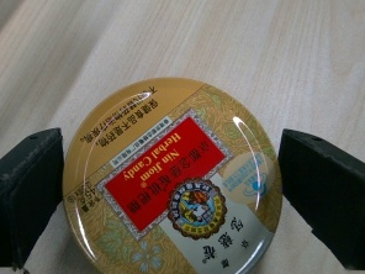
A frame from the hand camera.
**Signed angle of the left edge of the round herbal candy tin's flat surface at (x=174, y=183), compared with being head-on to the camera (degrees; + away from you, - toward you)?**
-6

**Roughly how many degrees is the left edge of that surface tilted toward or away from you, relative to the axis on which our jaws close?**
0°

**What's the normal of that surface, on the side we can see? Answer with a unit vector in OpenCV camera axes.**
[0.13, -0.21, -0.97]

